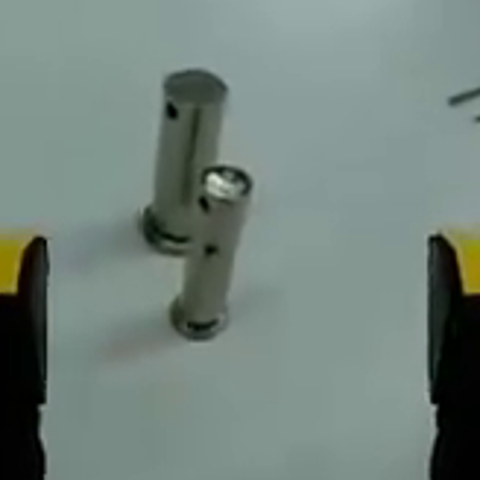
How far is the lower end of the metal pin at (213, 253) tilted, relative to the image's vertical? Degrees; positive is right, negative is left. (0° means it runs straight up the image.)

-12

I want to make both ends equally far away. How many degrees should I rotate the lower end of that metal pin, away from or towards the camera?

Turn it 49° towards the camera

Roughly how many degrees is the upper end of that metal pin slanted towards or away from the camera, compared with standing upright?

1° away

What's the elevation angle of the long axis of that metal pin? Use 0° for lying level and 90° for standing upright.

89°

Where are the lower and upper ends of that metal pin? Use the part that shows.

(194, 339) and (232, 167)

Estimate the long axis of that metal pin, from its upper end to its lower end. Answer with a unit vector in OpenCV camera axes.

(-0.16, 0.68, 0.72)

